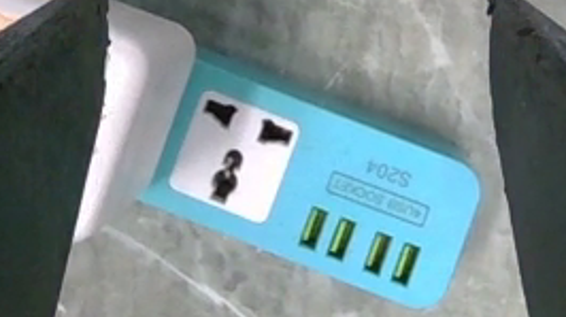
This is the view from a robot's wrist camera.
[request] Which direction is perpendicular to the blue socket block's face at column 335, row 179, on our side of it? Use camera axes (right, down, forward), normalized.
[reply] [-0.09, 0.19, -0.98]
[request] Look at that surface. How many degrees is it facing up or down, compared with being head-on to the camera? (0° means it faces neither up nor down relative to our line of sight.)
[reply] Down by 12 deg
